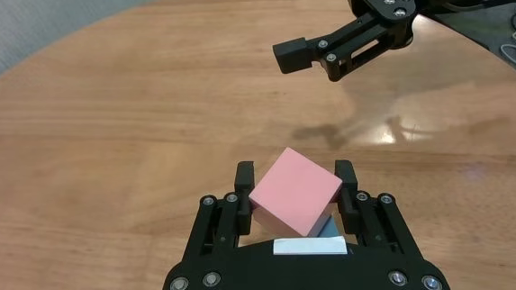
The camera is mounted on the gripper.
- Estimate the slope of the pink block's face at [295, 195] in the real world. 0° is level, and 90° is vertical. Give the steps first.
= Normal (right, down, forward): x=-0.06, y=-0.48, z=-0.87
Up: x=-0.16, y=-0.52, z=-0.84
Result: 6 deg
